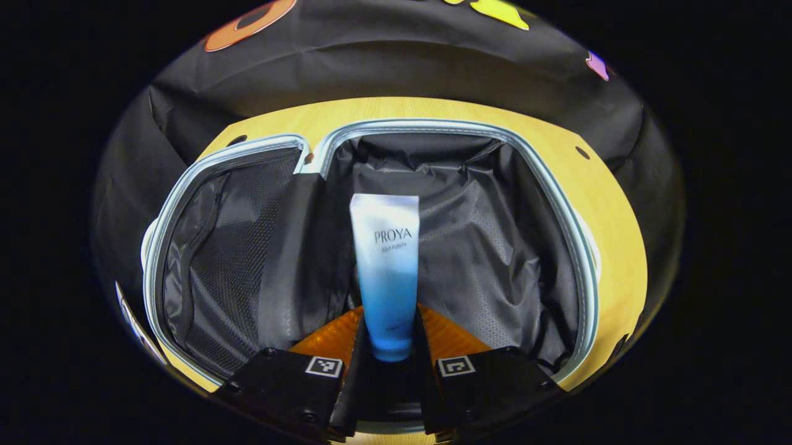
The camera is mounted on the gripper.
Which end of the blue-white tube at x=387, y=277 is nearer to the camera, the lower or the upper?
the upper end
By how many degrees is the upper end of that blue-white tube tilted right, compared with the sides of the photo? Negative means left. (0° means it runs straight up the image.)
-3
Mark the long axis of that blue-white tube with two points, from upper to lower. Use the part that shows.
x=383, y=192 and x=393, y=361
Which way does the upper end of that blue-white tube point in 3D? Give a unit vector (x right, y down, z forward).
(-0.02, -0.95, -0.30)
